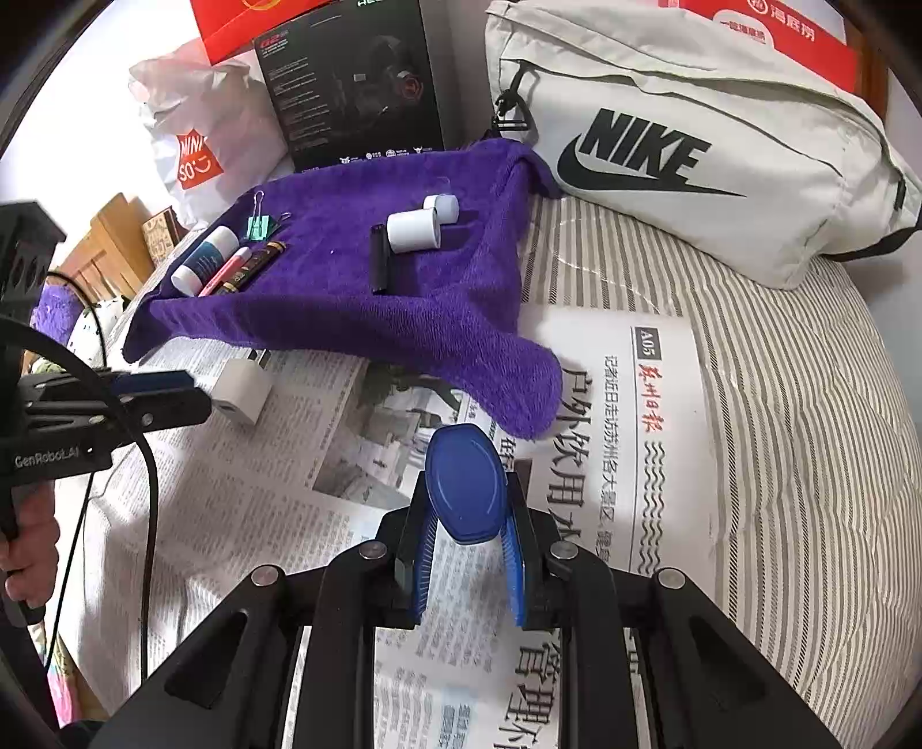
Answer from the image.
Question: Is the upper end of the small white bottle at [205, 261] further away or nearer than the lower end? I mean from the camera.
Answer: Further away.

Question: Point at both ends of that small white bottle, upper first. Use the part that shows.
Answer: [233, 232] and [179, 291]

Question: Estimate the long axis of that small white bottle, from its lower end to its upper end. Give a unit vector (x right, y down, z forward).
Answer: x=0.33, y=-0.81, z=0.49

